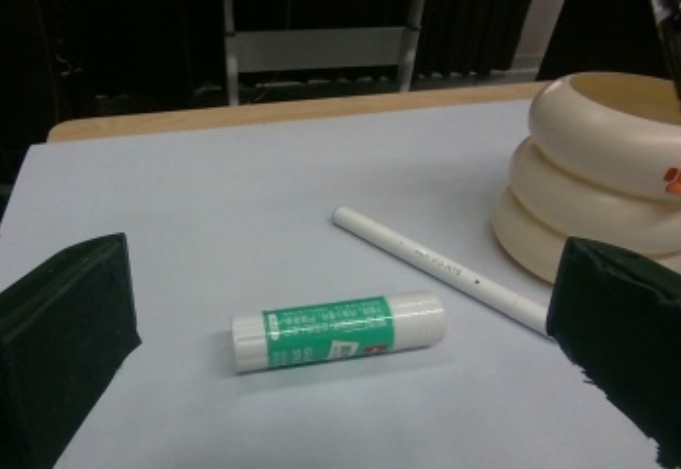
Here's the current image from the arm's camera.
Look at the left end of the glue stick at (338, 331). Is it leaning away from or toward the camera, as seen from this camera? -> toward
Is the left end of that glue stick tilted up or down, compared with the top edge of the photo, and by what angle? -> down by 8°
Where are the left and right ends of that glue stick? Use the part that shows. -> (233, 346) and (444, 315)
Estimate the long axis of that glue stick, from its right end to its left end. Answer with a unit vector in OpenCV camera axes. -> x=-0.96, y=0.11, z=-0.25
